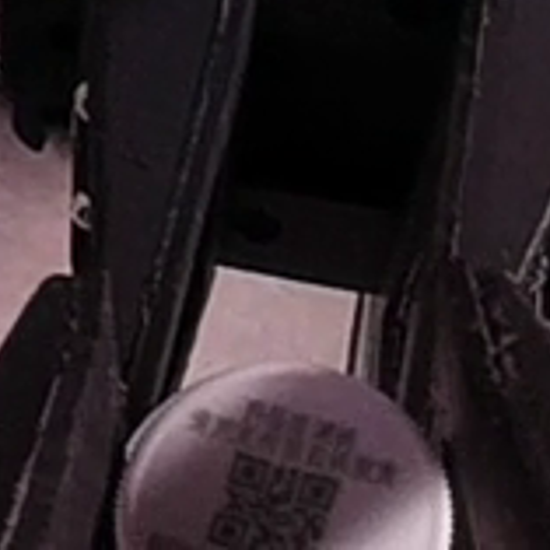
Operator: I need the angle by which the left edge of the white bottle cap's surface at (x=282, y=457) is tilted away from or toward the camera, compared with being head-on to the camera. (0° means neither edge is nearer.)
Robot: 4° toward
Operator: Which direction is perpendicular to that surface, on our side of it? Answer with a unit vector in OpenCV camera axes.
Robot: (0.06, -0.28, -0.96)
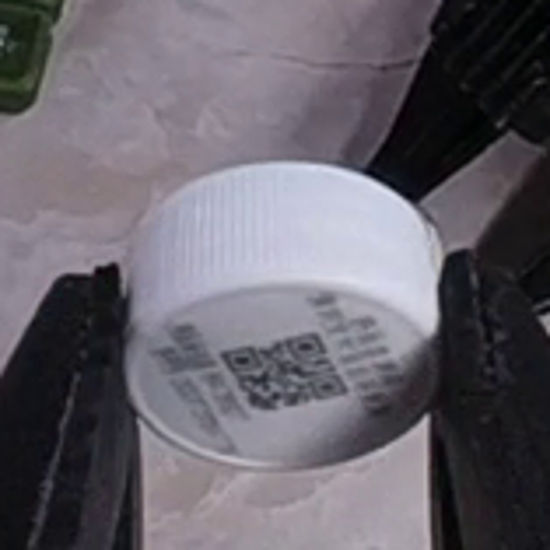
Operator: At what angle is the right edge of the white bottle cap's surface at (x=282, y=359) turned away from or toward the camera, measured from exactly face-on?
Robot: 3° toward
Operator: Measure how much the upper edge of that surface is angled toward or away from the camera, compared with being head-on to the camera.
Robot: 50° toward
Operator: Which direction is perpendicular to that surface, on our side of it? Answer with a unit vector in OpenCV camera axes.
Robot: (-0.04, 0.72, -0.70)
